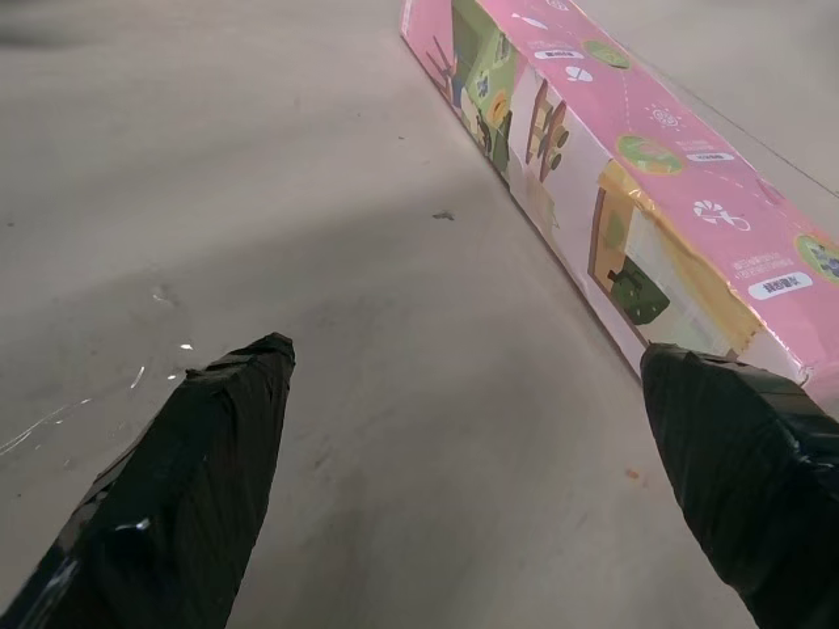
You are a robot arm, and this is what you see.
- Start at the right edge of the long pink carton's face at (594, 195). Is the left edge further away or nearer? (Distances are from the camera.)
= further away
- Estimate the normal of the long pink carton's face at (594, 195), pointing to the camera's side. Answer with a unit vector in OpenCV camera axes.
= x=-0.92, y=0.18, z=-0.36
